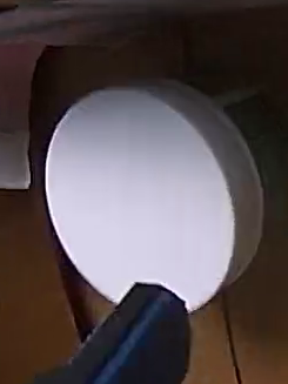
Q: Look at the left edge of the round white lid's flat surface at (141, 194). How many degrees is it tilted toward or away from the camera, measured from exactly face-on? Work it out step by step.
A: Normal (right, down, forward): x=-0.58, y=0.26, z=-0.77
Result: 37° away
